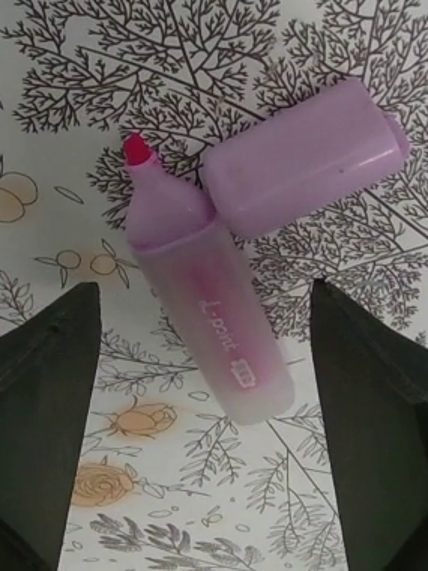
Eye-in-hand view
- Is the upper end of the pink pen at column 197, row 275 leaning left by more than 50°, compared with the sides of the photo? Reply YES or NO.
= NO
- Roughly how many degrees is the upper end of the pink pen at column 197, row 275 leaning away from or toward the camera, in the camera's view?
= Toward by 40°
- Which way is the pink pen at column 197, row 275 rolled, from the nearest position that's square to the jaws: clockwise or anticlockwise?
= Anticlockwise
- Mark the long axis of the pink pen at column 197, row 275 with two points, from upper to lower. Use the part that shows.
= column 129, row 136 and column 267, row 419
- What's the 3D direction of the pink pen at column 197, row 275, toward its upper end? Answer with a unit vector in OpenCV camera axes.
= [-0.33, -0.70, -0.63]
